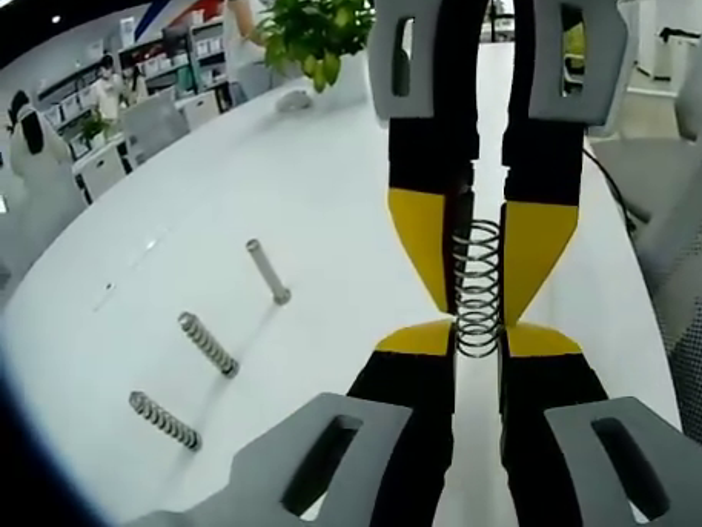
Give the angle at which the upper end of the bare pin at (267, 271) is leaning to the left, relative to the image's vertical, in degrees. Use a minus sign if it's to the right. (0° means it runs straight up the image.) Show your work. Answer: Ends: upper (250, 239); lower (286, 303)
Result: 29
